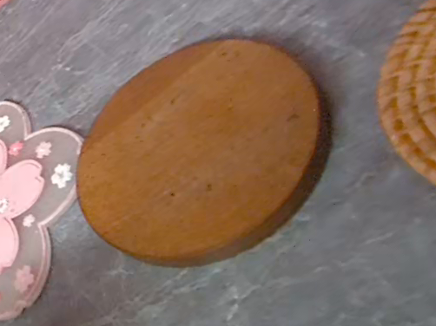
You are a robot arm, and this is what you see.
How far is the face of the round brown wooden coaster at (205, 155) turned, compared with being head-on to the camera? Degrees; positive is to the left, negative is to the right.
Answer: 30
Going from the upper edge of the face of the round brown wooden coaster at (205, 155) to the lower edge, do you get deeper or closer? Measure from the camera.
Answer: Closer
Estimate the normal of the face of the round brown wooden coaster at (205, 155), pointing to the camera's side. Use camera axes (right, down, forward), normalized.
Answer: [-0.44, -0.42, -0.79]
